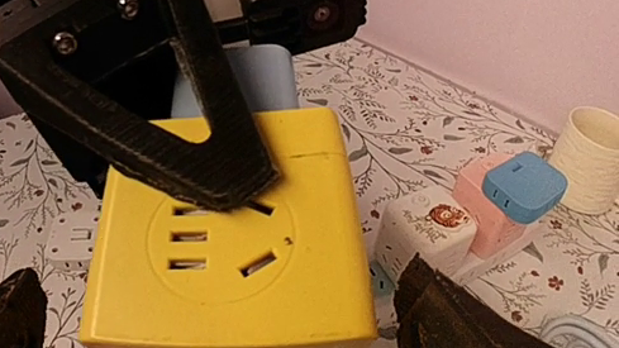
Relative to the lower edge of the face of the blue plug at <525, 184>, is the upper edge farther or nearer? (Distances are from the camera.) farther
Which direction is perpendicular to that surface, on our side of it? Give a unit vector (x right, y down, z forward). (0.03, -0.76, -0.65)
